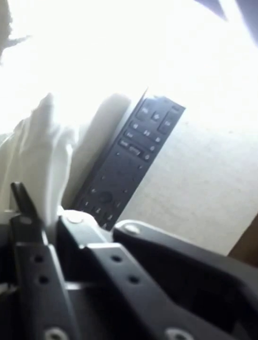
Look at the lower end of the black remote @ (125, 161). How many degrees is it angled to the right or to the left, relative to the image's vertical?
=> 30° left
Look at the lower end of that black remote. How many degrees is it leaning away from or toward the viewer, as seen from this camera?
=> 8° toward
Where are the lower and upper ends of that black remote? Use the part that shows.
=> (90, 221) and (164, 96)
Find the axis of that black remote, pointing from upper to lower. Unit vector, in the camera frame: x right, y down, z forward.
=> x=-0.46, y=0.88, z=-0.12
